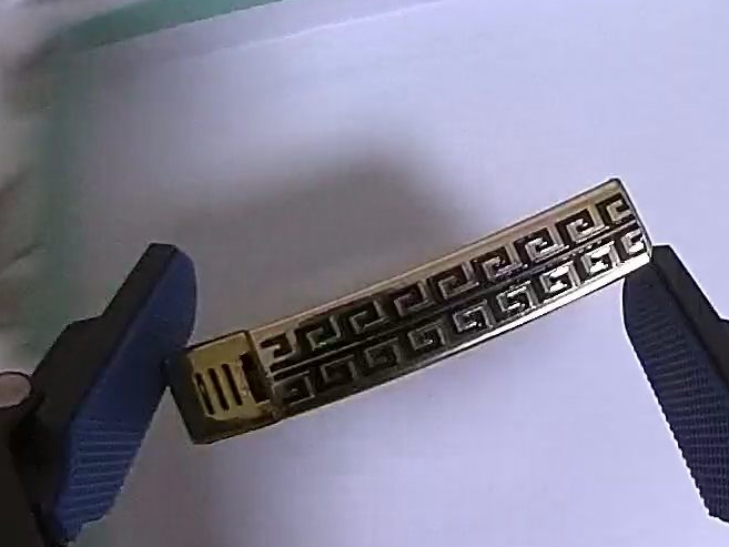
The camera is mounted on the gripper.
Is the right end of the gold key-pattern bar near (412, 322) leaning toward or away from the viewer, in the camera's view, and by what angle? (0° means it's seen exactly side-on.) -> 2° away
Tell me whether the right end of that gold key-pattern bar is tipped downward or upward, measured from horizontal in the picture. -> Up
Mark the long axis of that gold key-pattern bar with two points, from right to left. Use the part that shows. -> (638, 218) and (178, 405)
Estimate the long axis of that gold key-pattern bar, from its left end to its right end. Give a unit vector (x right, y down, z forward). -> (0.93, -0.37, 0.00)
